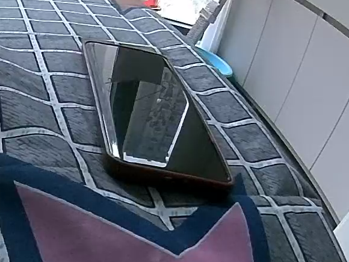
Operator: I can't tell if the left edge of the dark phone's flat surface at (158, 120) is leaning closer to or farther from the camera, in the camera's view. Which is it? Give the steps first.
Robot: Normal (right, down, forward): (0.33, -0.81, -0.49)
Result: closer
